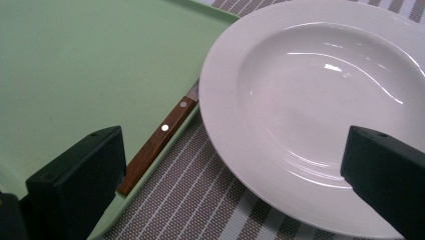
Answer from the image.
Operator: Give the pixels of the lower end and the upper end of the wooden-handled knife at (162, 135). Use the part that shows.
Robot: (118, 192) and (202, 84)
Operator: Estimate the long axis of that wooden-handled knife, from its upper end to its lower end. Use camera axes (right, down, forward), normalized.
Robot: (-0.52, 0.76, -0.38)
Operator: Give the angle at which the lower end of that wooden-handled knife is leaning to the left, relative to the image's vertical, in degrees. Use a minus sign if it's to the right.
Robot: 38
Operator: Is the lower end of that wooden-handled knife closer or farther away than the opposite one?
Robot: Closer.
